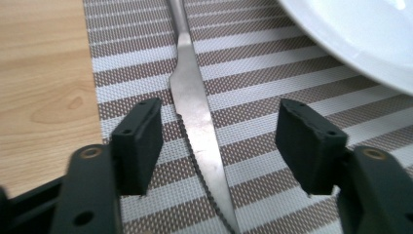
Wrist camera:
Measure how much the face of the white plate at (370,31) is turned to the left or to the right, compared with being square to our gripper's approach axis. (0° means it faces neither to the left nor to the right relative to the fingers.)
Right by 7 degrees
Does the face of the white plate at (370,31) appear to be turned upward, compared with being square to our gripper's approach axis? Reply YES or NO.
YES
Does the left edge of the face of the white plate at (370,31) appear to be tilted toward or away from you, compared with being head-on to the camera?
Toward
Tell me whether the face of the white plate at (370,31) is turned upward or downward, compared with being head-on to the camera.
Up
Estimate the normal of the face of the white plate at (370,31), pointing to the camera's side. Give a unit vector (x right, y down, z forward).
(0.09, -0.40, -0.91)
